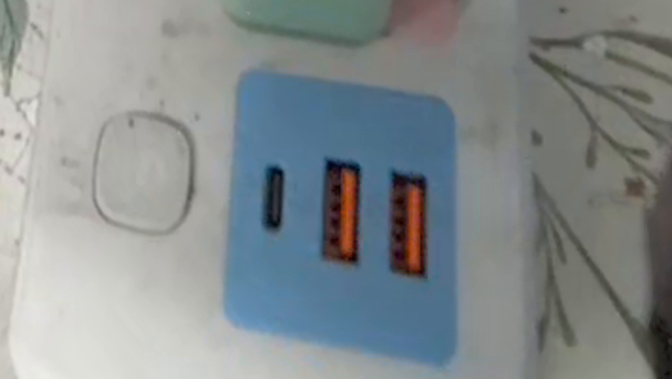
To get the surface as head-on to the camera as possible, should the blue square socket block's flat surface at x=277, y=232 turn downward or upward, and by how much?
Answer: Turn it down by 2°.
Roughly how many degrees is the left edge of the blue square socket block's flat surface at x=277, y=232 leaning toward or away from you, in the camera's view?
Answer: Toward by 2°.
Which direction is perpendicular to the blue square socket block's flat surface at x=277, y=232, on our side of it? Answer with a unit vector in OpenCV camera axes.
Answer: x=0.07, y=-0.06, z=-1.00
